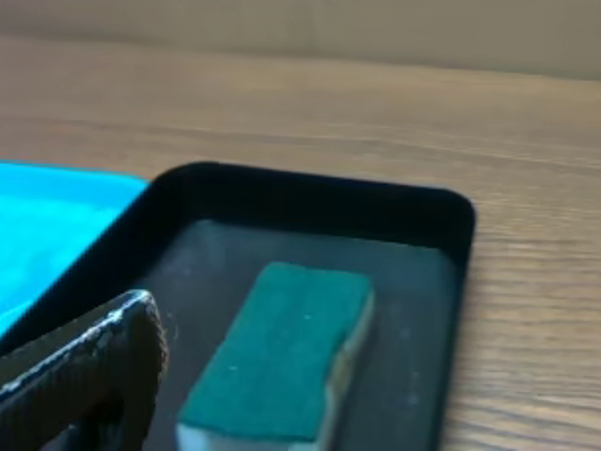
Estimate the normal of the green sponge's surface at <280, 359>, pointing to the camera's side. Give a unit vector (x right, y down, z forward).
(-0.05, -0.79, -0.61)
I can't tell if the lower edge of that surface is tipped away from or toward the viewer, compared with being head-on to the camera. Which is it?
Toward the viewer
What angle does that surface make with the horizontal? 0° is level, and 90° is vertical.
1 degree
